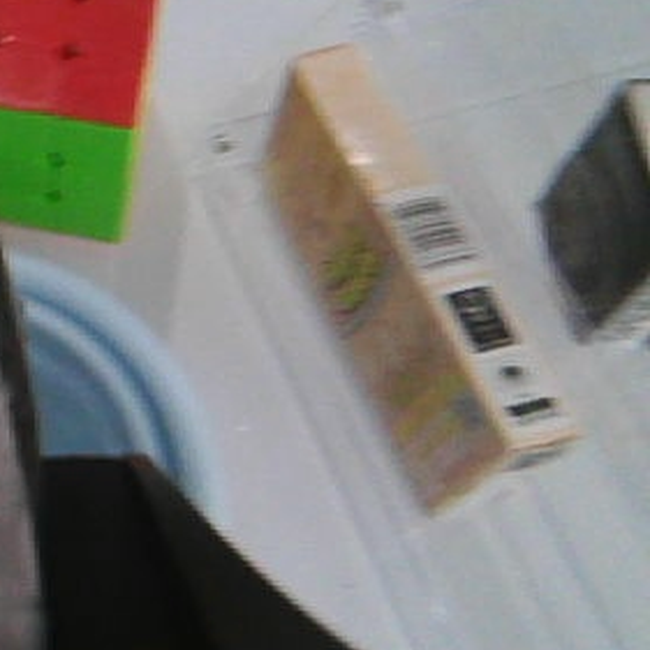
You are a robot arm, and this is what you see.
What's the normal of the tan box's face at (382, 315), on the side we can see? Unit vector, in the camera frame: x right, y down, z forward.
[-0.89, 0.28, -0.36]
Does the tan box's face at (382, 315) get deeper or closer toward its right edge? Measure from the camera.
closer
